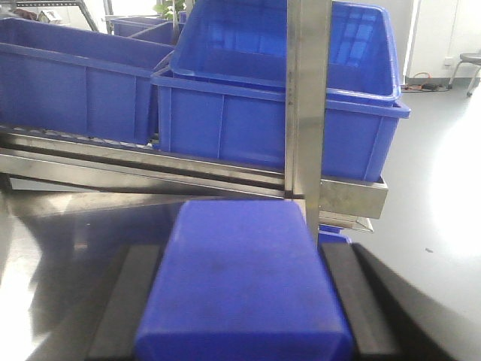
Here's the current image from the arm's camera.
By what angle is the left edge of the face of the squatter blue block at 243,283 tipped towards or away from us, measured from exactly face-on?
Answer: 3 degrees away from us.
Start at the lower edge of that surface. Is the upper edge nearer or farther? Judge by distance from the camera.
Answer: Farther.
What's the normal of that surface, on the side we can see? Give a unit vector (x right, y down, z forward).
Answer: (-0.04, -0.90, -0.43)
